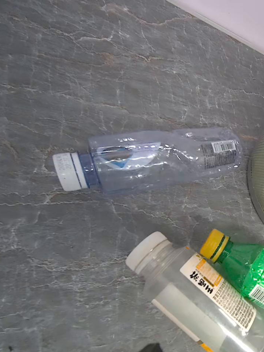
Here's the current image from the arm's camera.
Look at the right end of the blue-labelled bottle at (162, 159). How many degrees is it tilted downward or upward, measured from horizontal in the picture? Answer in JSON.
{"direction": "up", "degrees": 7}
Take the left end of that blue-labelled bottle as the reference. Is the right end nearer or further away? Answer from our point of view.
further away
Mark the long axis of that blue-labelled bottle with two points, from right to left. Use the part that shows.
(242, 149) and (56, 173)
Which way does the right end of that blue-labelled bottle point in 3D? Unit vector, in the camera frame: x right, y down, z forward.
(0.97, -0.20, 0.10)
